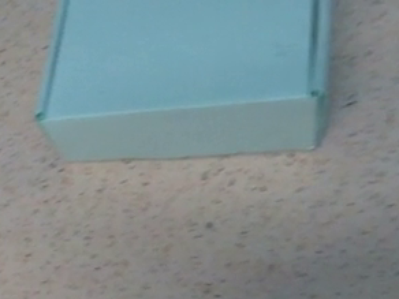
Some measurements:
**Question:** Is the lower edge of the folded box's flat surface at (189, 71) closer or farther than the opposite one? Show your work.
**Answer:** Normal (right, down, forward): (-0.18, -0.56, -0.81)
Result: closer

